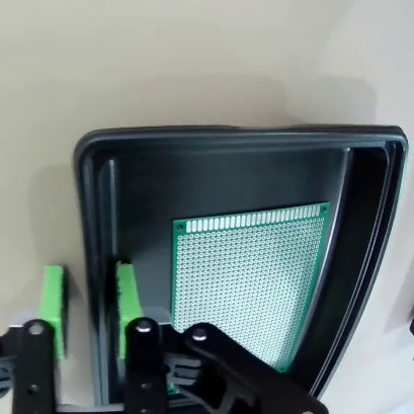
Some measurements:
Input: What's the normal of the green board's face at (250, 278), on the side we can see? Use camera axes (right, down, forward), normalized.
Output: x=0.32, y=0.41, z=-0.86
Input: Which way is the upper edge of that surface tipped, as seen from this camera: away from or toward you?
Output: Toward me.
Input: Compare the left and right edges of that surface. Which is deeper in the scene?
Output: The right edge.
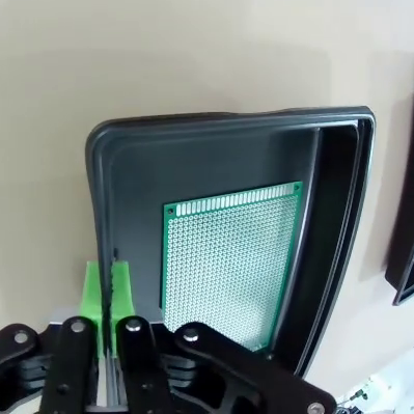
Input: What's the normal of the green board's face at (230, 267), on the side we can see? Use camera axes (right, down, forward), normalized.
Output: x=0.41, y=0.43, z=-0.81
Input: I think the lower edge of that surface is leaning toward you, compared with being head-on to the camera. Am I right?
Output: No.
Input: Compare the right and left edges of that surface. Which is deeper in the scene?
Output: The right edge.
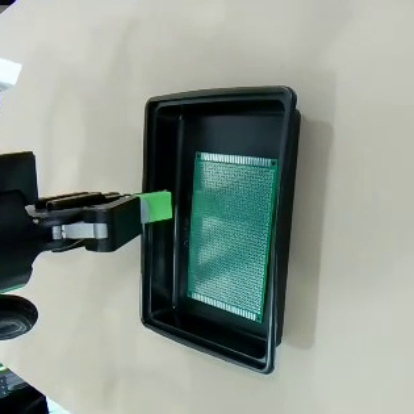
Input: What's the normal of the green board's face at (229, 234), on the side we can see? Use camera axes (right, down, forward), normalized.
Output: x=-0.71, y=0.05, z=-0.71
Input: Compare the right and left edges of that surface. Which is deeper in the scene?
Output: The left edge.
